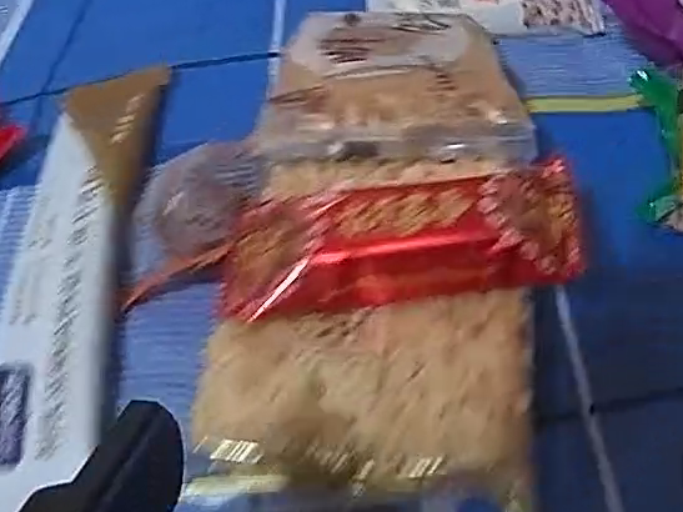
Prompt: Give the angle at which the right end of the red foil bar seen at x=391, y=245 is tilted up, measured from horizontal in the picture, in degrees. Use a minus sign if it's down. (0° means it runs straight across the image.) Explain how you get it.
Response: Ends: right x=581, y=217; left x=201, y=271
Result: 8

